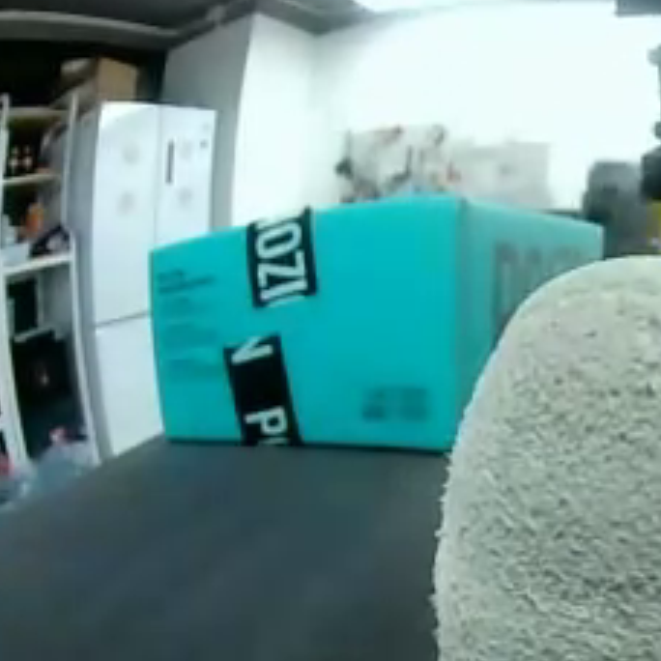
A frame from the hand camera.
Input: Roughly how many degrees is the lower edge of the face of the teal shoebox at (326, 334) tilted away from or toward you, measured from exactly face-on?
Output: Away by 10°
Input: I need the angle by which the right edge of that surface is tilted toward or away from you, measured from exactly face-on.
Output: Toward by 35°
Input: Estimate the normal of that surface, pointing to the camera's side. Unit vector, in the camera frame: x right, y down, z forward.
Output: (-0.56, 0.14, -0.81)
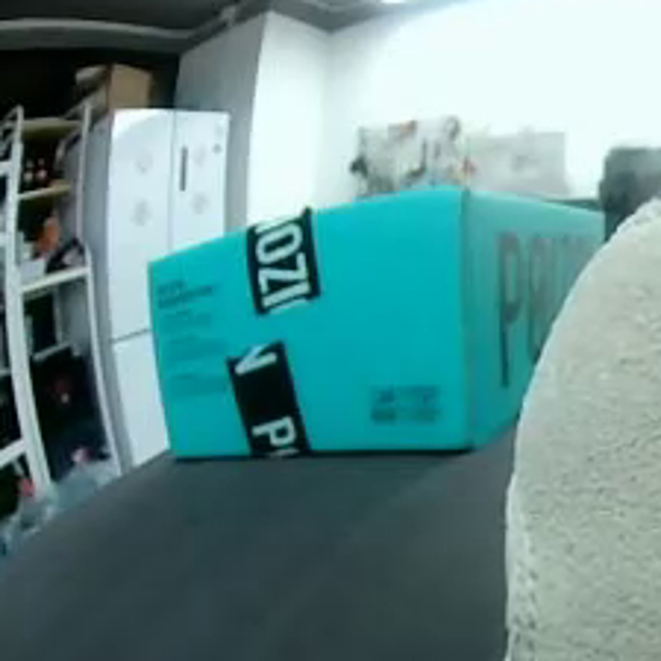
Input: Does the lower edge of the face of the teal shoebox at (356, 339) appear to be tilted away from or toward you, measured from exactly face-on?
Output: Away
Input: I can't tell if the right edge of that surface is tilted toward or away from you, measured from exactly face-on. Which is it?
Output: Toward
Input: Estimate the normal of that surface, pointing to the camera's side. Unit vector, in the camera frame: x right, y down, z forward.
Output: (-0.55, 0.16, -0.82)
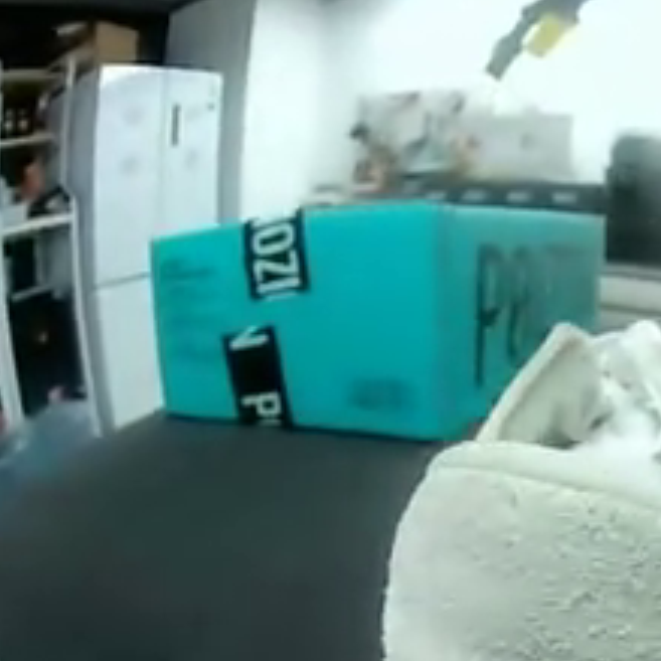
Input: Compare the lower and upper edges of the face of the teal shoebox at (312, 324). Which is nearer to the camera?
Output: Upper
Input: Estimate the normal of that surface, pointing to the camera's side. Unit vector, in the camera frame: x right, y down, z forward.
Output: (-0.58, 0.18, -0.79)
